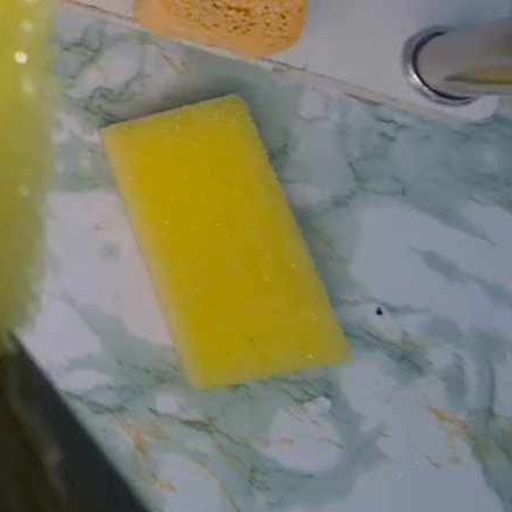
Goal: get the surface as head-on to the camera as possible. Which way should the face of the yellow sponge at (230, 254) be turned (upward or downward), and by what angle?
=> turn it up by 2 degrees
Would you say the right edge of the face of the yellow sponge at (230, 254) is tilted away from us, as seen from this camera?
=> yes
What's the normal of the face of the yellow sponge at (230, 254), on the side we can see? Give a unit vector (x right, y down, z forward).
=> [0.31, 0.04, -0.95]
